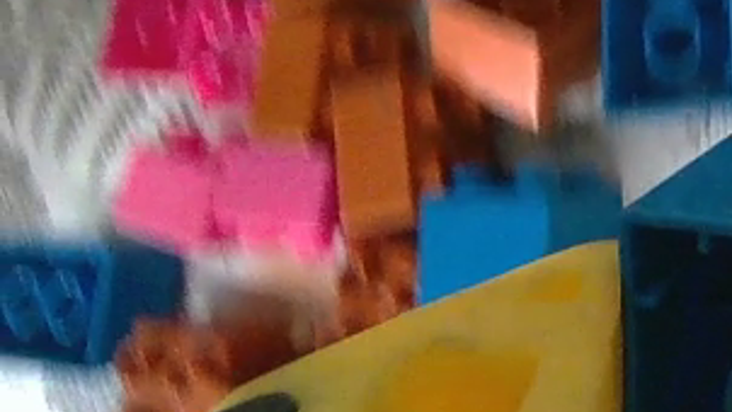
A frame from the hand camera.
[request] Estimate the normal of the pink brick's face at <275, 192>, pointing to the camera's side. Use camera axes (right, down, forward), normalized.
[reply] [-0.68, 0.00, -0.74]
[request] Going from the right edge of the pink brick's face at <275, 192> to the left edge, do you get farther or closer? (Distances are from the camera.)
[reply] Farther
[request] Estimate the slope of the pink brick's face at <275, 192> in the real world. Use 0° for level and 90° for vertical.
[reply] 1 degree
